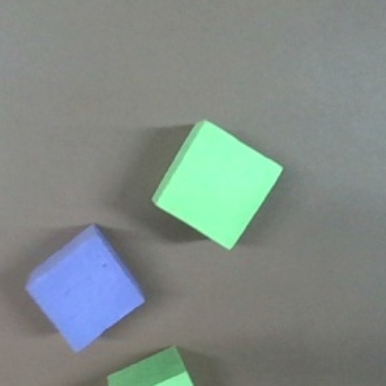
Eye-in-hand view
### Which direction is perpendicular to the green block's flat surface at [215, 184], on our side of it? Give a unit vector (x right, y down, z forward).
[0.15, 0.06, -0.99]

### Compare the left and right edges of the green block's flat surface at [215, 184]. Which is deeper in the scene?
right

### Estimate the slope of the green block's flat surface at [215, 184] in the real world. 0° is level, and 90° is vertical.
1°

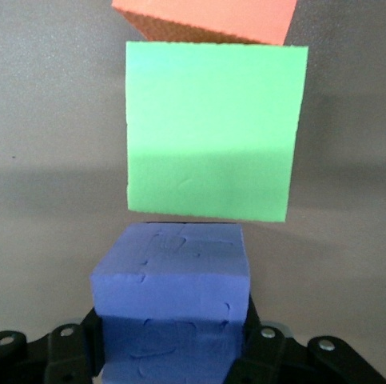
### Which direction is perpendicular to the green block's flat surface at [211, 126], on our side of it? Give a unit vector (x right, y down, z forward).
[-0.10, 0.21, -0.97]

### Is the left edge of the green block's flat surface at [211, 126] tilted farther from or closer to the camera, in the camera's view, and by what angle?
farther by 2°

